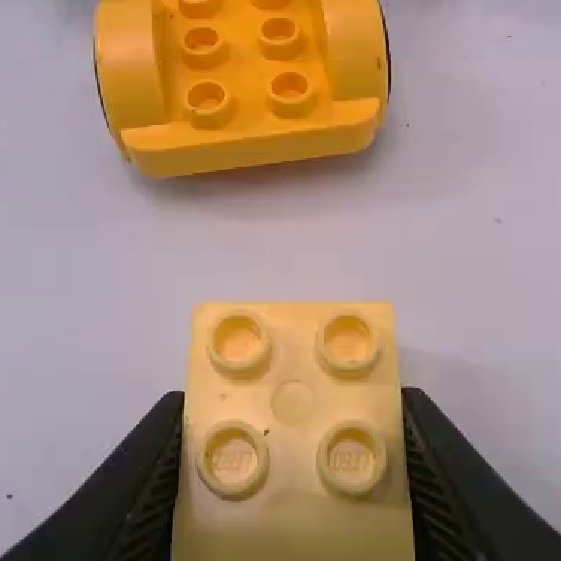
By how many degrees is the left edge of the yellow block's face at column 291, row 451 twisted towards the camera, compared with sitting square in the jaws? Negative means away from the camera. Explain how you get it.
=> Normal (right, down, forward): (-0.05, -0.39, -0.92)
Line between the fingertips: (1.00, -0.01, -0.04)
Result: -1
